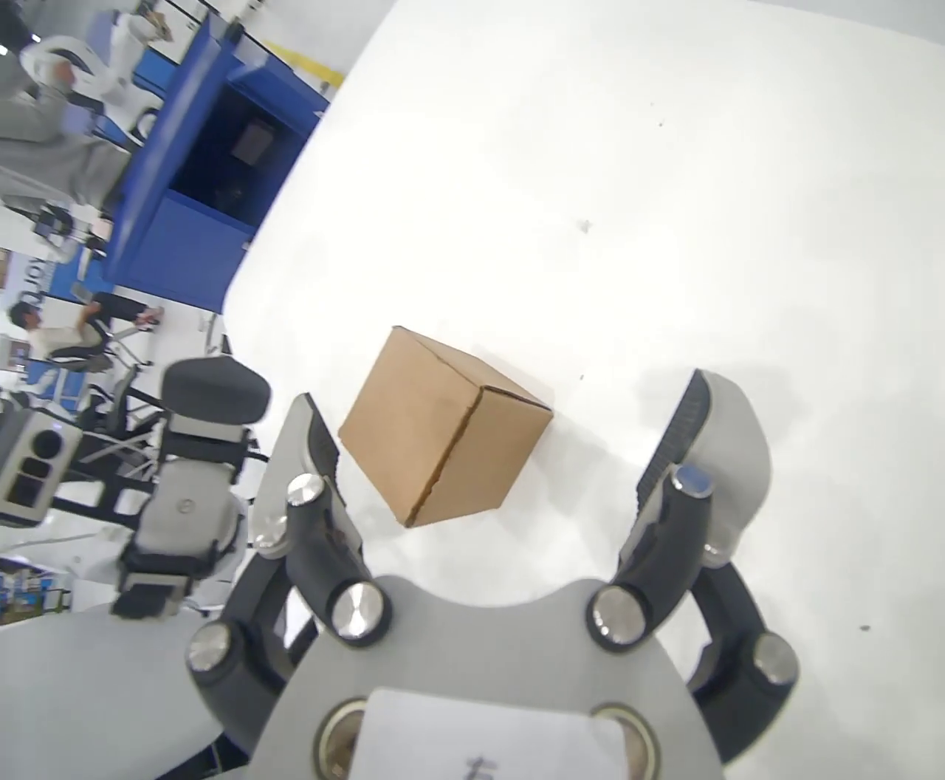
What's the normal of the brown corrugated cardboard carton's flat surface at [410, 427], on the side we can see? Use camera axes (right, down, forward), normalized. [-0.57, -0.15, -0.81]
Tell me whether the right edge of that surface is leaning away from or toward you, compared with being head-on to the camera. toward
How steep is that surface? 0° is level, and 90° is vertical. 1 deg
